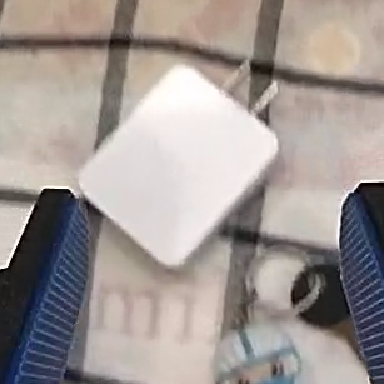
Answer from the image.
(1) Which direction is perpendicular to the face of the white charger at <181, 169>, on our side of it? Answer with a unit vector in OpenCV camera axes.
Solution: x=-0.11, y=-0.18, z=-0.98
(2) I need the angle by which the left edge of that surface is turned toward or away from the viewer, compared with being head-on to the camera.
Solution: away by 7°
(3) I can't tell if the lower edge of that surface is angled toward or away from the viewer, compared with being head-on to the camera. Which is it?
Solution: toward
